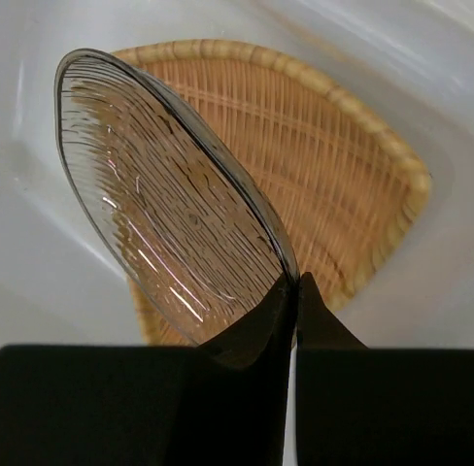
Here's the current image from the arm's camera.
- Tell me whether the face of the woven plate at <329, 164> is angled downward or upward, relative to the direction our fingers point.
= Up
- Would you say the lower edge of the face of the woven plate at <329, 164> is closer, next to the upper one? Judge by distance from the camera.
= Nope
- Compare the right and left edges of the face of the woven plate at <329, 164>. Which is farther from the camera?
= Left
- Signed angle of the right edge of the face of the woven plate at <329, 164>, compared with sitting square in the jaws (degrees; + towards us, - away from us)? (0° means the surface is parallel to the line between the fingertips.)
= 33
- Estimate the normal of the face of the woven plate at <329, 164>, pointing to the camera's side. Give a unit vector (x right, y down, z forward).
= [-0.70, 0.28, -0.66]
